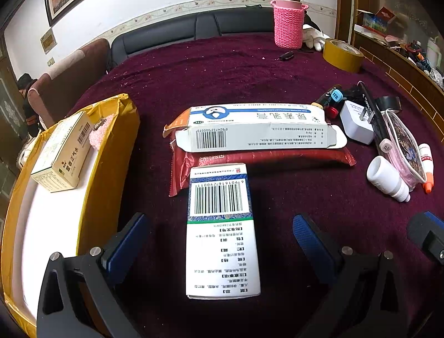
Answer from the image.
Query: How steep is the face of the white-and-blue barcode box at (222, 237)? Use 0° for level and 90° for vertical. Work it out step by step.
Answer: Normal (right, down, forward): (-0.09, -0.57, -0.82)
Up: (-0.10, -0.57, -0.82)
Result: 0 degrees
